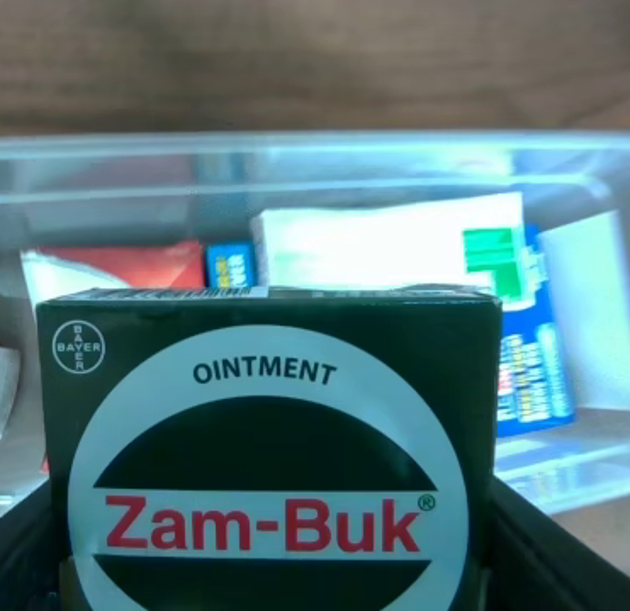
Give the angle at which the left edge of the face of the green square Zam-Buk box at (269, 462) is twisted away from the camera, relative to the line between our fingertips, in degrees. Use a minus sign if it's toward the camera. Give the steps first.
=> Normal (right, down, forward): (0.04, 0.06, -1.00)
Line between the fingertips: (0.99, 0.01, 0.10)
Result: 3
